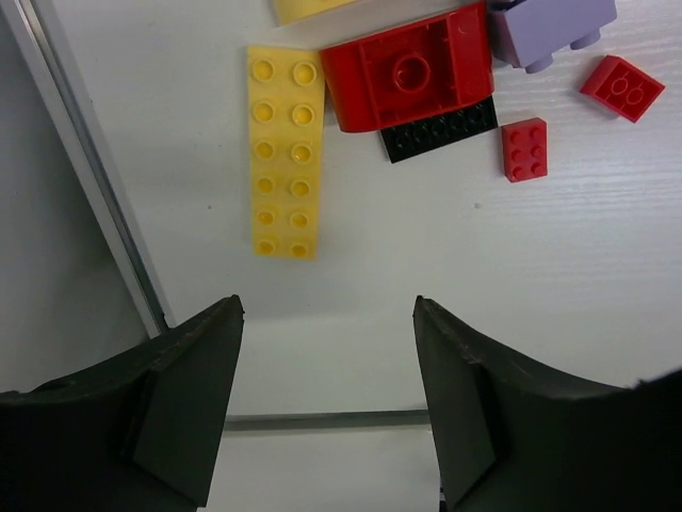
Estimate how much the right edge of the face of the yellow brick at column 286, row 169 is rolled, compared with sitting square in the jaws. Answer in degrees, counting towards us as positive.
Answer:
2
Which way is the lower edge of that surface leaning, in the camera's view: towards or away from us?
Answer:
Away from us.
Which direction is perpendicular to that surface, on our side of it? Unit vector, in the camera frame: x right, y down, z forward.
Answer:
(-0.03, 0.49, -0.87)
